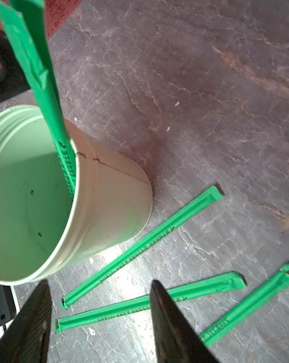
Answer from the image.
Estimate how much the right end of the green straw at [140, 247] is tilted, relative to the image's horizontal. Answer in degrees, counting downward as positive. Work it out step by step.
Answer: Ends: right [218, 189]; left [61, 305]
Result: -36
